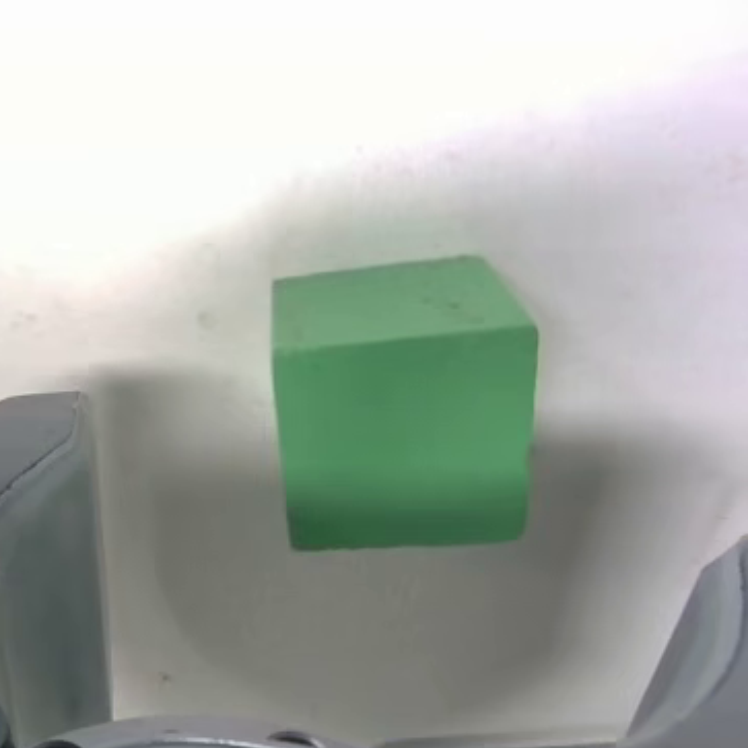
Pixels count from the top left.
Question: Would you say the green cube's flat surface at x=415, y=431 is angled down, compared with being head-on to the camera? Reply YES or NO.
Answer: YES

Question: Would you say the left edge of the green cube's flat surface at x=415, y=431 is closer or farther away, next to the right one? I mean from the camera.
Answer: closer

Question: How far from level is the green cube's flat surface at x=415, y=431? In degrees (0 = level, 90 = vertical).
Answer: 3°

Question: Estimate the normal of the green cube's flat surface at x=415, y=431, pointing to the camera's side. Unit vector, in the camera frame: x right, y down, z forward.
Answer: x=0.11, y=0.35, z=-0.93

